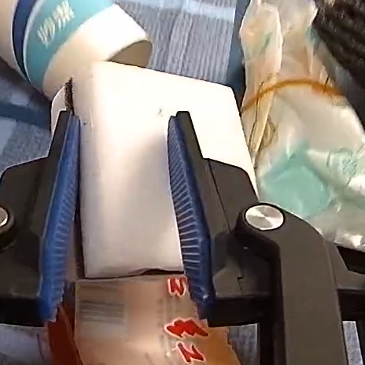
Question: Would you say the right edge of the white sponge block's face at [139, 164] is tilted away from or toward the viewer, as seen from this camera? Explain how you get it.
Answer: Normal (right, down, forward): [0.49, -0.34, -0.80]
Result: away

